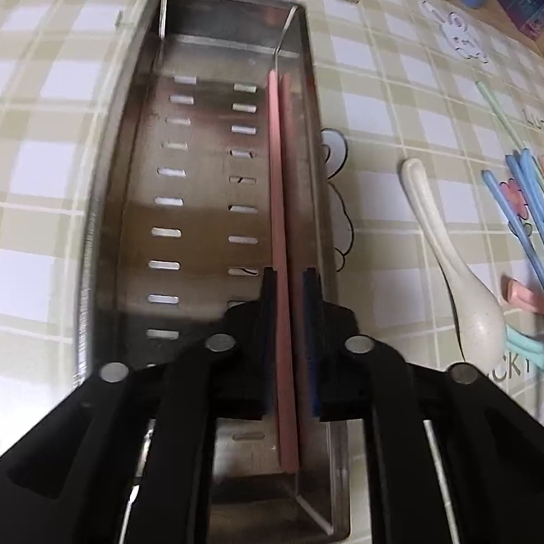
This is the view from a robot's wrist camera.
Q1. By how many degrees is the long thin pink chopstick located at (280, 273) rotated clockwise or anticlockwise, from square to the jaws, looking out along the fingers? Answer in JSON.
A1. {"direction": "anticlockwise", "degrees": 4}

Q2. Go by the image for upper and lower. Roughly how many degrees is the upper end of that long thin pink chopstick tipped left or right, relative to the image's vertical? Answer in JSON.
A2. {"direction": "left", "degrees": 3}

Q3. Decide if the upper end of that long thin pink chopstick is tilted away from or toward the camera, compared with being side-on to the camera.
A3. Away.

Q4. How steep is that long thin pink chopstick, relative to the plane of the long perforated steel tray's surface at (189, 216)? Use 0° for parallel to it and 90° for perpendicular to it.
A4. 1 deg.

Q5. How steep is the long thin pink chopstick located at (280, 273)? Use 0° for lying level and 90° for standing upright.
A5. 1 deg.

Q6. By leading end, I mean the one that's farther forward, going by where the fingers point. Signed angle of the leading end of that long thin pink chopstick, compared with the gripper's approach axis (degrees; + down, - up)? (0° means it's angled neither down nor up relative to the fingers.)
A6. -51

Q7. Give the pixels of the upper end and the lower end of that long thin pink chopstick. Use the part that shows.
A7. (272, 70) and (291, 472)

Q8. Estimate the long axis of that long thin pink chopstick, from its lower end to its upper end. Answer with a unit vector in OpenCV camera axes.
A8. x=-0.04, y=-0.98, z=0.18

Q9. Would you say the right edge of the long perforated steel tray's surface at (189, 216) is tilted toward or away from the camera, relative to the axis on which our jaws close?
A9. Away.

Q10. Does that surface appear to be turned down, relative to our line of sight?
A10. No.

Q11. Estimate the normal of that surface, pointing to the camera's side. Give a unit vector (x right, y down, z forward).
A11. x=0.26, y=-0.20, z=-0.95

